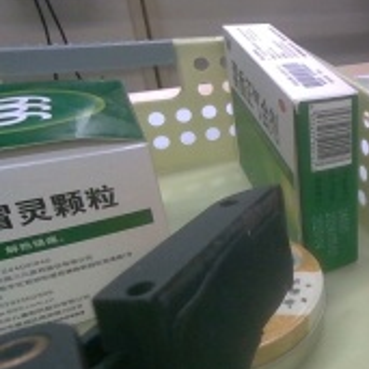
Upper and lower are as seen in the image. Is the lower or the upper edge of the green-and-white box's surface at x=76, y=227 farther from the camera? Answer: Lower.
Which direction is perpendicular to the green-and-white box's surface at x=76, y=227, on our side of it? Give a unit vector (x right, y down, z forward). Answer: (0.24, 0.45, -0.86)
